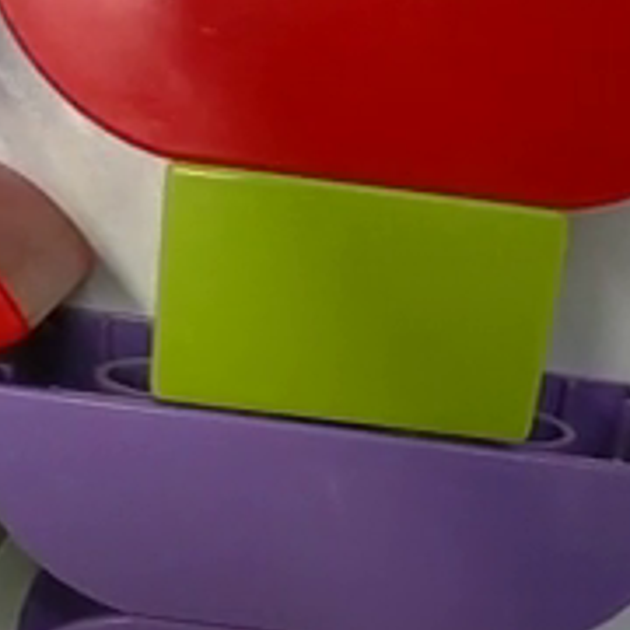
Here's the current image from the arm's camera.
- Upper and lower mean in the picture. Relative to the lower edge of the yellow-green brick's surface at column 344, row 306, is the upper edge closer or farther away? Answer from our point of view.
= closer
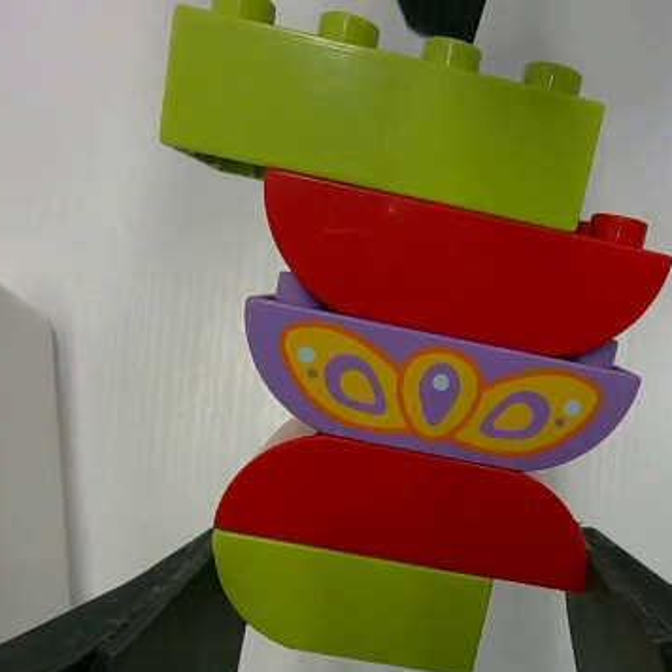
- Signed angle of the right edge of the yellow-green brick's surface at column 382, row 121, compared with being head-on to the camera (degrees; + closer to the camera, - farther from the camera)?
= 3
